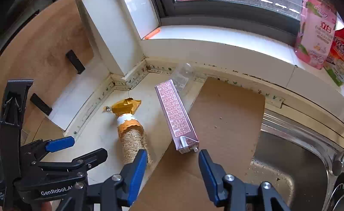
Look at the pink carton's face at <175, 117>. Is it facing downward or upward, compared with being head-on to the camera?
upward

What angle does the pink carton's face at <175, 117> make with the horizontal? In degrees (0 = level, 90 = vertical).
9°

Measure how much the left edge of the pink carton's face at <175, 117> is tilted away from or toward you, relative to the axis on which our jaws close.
away from me by 12°

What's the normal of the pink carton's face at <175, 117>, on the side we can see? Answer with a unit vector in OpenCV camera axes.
(-0.22, -0.46, -0.86)

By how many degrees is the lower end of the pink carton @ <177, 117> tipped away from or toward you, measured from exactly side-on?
toward me by 27°

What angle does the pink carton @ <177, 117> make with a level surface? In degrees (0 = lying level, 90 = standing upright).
9°

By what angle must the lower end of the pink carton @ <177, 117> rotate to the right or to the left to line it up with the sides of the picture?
turn it to the left by 22°

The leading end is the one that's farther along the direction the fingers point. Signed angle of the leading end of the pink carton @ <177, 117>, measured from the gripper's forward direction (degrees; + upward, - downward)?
48

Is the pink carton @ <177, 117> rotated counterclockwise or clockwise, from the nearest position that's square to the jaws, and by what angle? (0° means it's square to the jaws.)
counterclockwise by 25°

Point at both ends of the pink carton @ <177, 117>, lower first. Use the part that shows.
<191, 153> and <162, 82>

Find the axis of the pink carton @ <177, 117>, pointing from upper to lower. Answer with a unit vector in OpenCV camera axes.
(0.32, 0.80, -0.51)

